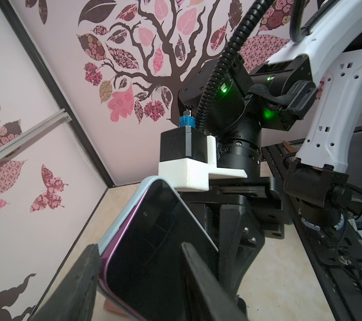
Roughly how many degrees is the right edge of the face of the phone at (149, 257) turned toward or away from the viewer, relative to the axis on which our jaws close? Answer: Away from the viewer by 39°.
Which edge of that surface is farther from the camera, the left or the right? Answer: The right edge.
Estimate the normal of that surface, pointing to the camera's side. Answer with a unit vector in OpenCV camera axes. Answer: x=0.80, y=-0.13, z=-0.59
